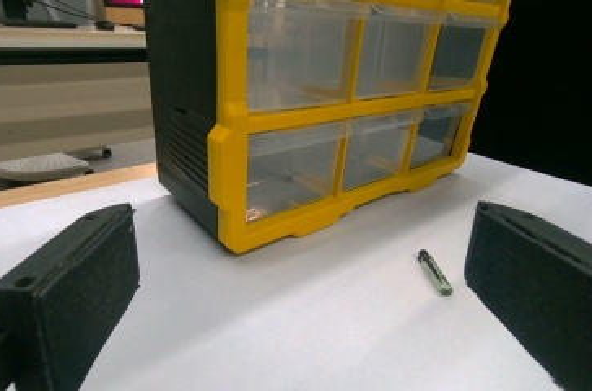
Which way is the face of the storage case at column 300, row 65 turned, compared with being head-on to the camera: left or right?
Right
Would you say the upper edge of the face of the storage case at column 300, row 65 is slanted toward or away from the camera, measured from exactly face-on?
Toward
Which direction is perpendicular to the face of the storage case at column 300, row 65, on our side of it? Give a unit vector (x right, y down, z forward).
x=0.66, y=0.39, z=-0.64
